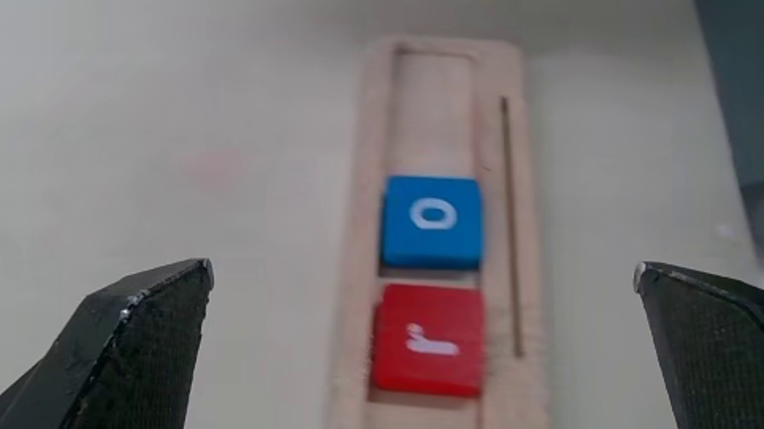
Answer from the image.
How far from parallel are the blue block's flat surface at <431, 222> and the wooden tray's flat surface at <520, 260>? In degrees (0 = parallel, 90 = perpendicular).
3°
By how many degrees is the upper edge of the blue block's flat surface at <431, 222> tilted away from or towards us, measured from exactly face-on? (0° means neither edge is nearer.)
32° away
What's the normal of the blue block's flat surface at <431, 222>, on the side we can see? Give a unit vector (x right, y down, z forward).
x=0.04, y=-0.54, z=-0.84
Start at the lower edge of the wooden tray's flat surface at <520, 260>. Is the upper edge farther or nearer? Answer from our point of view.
Farther
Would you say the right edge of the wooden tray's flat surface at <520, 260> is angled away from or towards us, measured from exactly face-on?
Away
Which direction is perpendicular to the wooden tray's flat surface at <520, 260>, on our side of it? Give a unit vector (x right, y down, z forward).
x=0.07, y=-0.57, z=-0.82
